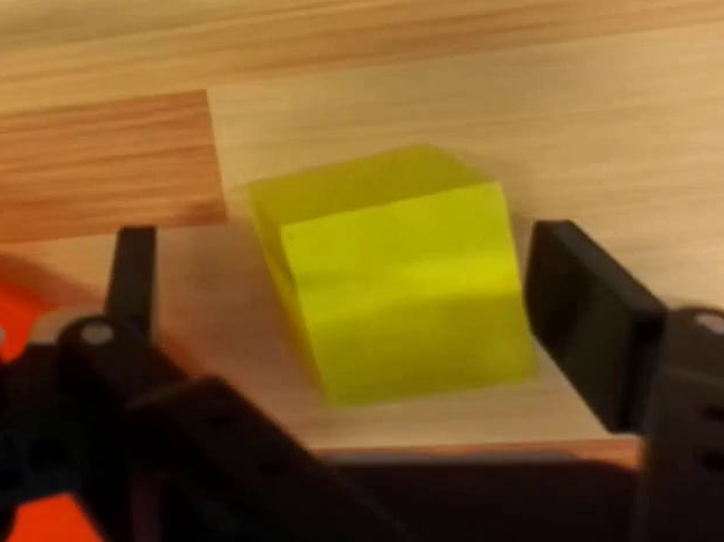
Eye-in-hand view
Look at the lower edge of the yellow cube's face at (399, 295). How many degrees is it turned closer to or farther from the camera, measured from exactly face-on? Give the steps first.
Normal (right, down, forward): (0.03, 0.44, -0.90)
Result: farther from the camera by 28 deg
